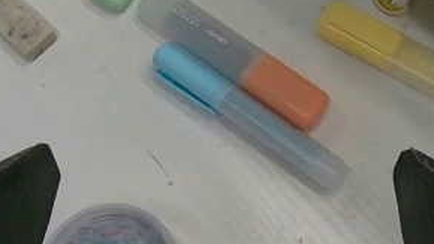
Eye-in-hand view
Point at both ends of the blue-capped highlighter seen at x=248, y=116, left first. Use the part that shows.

x=155, y=52 and x=342, y=181

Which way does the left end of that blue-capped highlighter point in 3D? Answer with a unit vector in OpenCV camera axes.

[-0.81, -0.56, 0.14]

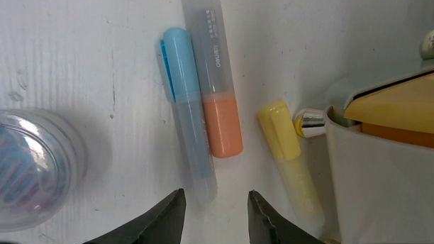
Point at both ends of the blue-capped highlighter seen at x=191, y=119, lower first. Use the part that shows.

x=209, y=202 and x=171, y=28

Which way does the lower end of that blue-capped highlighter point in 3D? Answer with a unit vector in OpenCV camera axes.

[0.18, 0.97, 0.19]

